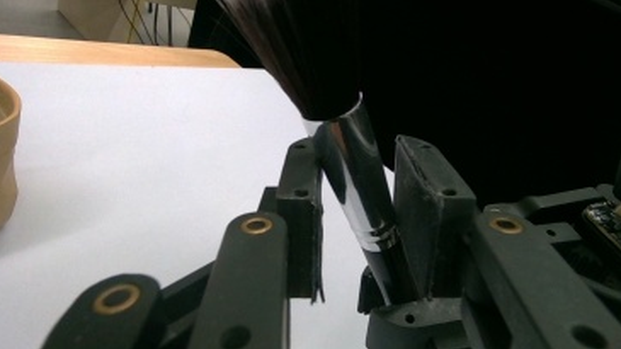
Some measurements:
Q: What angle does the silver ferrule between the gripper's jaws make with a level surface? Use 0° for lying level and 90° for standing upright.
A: 45°
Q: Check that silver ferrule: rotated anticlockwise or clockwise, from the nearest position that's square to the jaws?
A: anticlockwise
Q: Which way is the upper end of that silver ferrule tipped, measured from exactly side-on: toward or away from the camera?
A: toward
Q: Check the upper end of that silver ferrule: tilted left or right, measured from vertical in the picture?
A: left
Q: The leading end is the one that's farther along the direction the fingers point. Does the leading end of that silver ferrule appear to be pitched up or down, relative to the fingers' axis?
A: down
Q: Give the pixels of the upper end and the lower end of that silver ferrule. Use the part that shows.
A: (331, 110) and (385, 249)
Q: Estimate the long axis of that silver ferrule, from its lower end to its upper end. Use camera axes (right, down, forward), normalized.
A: (-0.33, -0.65, -0.69)
